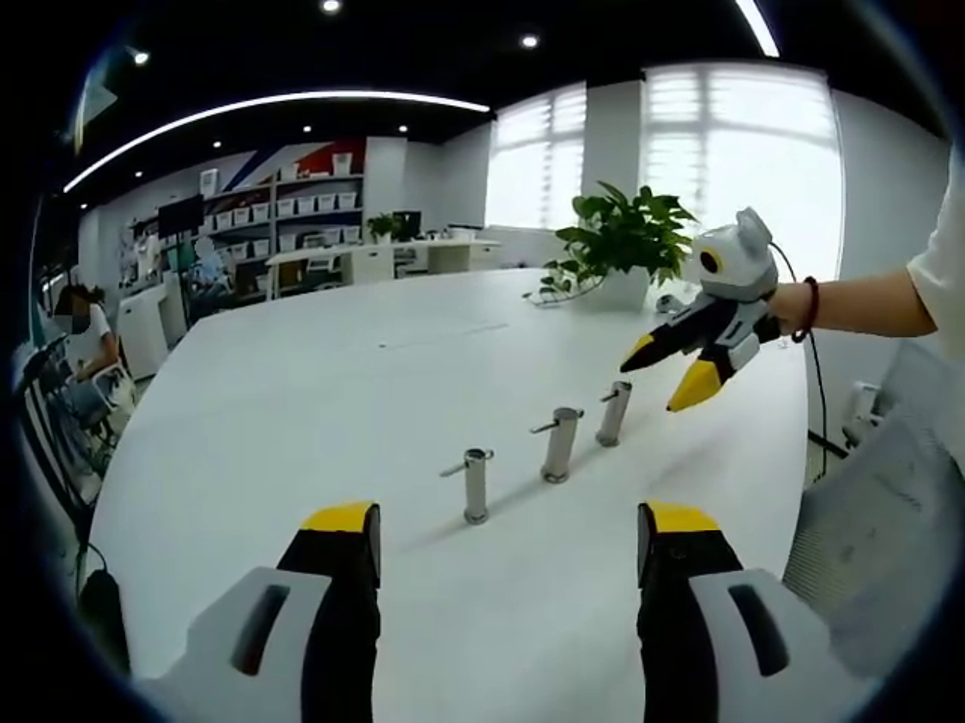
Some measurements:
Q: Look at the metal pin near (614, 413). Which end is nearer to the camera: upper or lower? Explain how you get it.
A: Ends: upper (623, 380); lower (605, 446)
Axis, lower to upper (right, down, forward): x=0.04, y=-0.91, z=-0.40
Result: The upper end.
